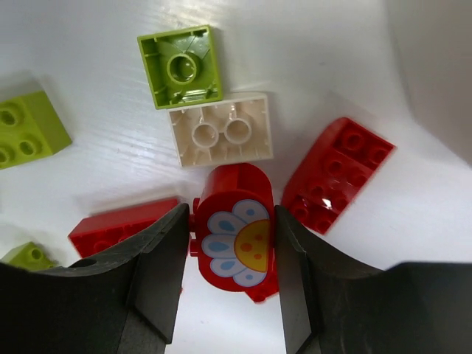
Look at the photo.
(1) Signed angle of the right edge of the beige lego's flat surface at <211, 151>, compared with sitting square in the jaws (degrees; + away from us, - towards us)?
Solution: 3
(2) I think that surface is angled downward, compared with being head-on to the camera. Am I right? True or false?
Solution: true
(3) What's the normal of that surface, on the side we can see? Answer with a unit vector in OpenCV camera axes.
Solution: [0.03, 0.42, -0.91]
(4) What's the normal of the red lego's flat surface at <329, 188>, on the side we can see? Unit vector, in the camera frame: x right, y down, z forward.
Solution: [-0.12, 0.38, -0.92]
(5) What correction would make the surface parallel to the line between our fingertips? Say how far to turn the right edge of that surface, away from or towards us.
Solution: turn it 5 deg away from us
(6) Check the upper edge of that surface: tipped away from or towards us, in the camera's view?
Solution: towards
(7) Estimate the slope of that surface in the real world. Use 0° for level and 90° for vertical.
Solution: 6 deg
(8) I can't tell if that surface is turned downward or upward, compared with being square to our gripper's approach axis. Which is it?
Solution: up
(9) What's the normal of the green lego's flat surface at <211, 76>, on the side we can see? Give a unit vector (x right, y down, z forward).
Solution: [0.01, 0.38, -0.92]
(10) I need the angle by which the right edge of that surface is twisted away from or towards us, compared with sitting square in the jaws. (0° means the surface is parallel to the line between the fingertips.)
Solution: 2 deg away
